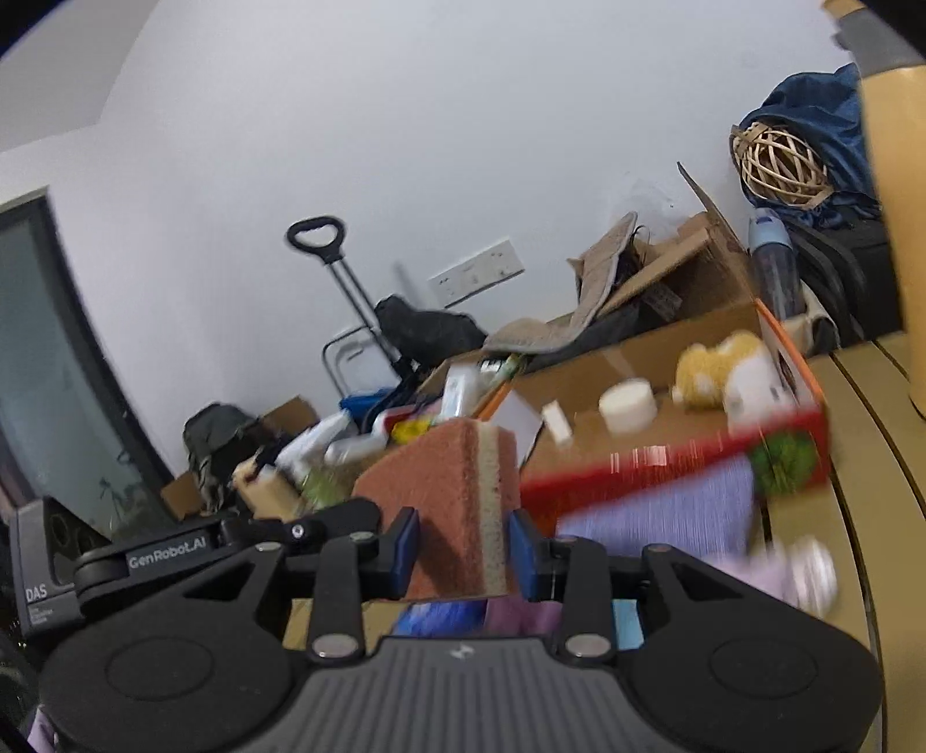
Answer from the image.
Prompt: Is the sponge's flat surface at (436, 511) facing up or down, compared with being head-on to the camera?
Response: up

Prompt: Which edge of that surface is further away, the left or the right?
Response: left

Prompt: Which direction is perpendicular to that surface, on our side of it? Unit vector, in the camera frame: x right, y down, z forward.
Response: (-0.70, -0.32, -0.63)

